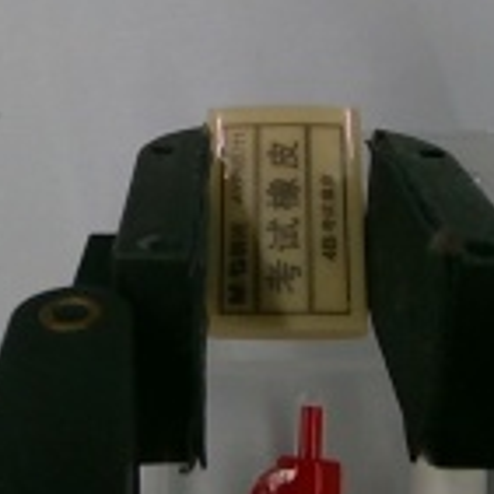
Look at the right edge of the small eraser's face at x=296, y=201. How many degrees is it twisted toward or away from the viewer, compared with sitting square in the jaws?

toward the viewer by 7 degrees

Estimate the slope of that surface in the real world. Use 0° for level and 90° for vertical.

9 degrees

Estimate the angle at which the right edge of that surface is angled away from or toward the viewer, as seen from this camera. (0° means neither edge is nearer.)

0 degrees

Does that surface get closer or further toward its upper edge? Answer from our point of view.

further

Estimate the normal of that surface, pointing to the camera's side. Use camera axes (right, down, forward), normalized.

[-0.06, -0.10, -0.99]

